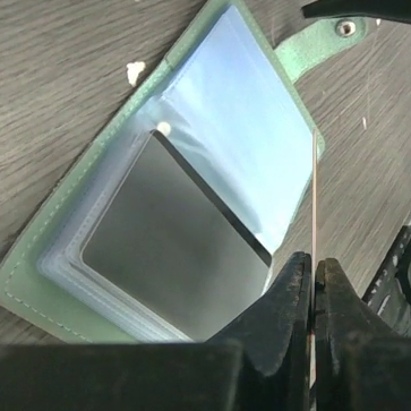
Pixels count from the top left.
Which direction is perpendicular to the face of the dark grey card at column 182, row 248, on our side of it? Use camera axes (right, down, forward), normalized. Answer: [0.69, 0.02, -0.73]
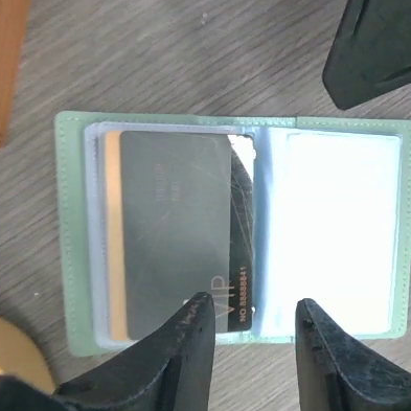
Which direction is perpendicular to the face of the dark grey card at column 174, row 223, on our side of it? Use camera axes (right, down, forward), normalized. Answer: [0.18, 0.10, -0.98]
